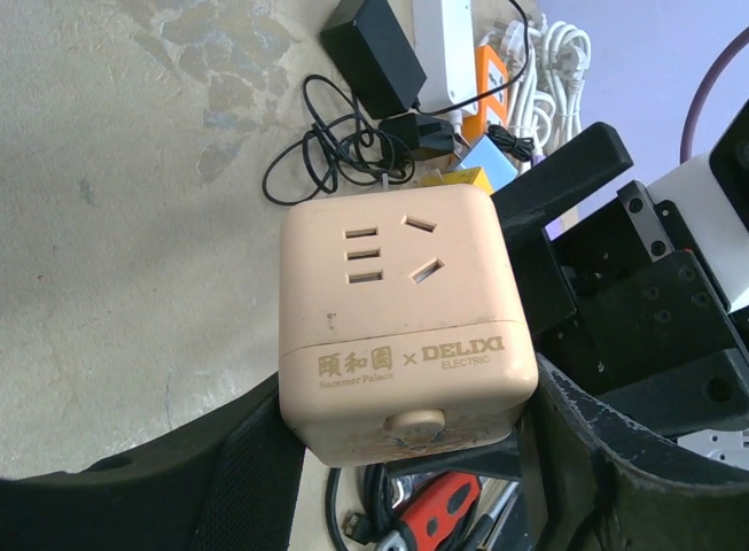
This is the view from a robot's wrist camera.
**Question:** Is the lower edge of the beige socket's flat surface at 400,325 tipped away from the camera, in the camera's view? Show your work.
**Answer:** Normal (right, down, forward): x=-0.08, y=-0.49, z=-0.87
Result: no

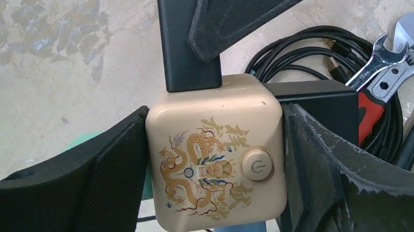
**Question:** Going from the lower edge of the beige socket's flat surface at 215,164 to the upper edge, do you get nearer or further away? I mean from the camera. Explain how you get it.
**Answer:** Normal (right, down, forward): x=0.00, y=0.27, z=-0.96
Result: nearer

